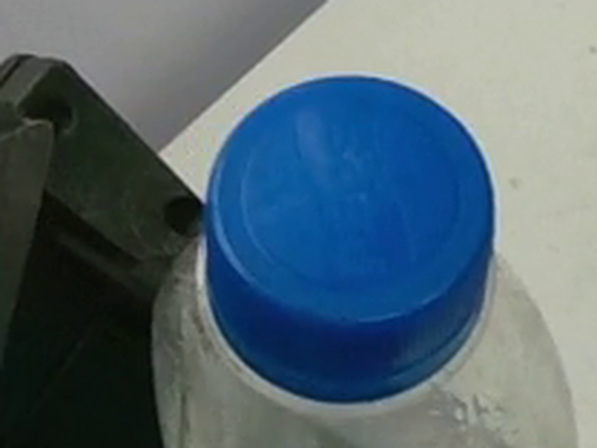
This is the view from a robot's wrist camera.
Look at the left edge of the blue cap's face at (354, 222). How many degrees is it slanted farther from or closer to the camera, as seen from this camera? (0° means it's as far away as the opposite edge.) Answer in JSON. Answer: {"direction": "farther", "degrees": 6}
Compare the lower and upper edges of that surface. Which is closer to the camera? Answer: lower
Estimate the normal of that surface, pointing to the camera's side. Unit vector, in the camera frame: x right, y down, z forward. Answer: x=-0.14, y=-0.24, z=-0.96
